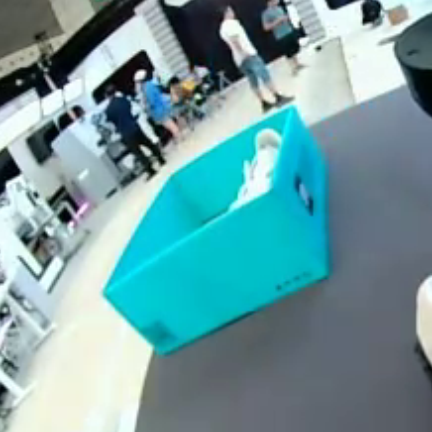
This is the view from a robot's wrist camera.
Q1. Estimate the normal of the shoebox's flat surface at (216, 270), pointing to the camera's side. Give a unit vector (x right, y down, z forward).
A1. x=-0.17, y=0.52, z=-0.84

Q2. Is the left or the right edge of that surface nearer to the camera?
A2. the right edge

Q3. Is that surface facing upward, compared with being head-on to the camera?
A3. no

